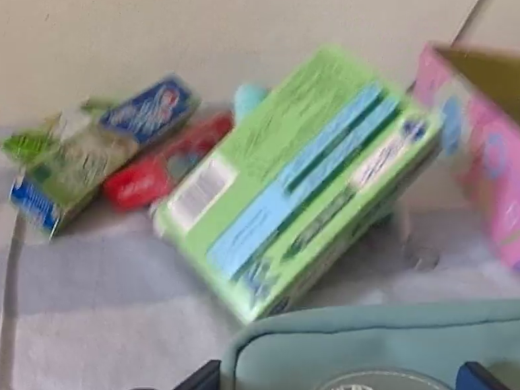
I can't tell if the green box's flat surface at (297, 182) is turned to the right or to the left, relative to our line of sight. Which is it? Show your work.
Normal (right, down, forward): x=-0.40, y=-0.30, z=-0.87
Result: left
